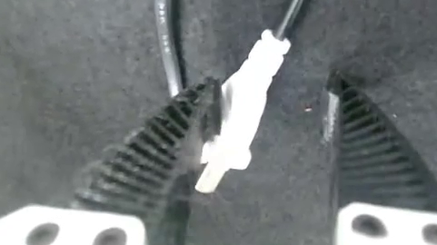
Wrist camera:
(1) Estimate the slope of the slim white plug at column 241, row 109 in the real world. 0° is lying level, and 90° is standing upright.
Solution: 27°
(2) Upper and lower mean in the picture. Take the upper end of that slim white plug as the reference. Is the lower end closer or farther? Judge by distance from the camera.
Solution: Farther
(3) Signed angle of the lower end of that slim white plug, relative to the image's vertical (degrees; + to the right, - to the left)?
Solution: -22
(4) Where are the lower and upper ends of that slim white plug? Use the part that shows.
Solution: column 206, row 194 and column 273, row 31
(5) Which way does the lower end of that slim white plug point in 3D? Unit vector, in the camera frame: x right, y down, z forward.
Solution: [-0.38, 0.91, 0.19]
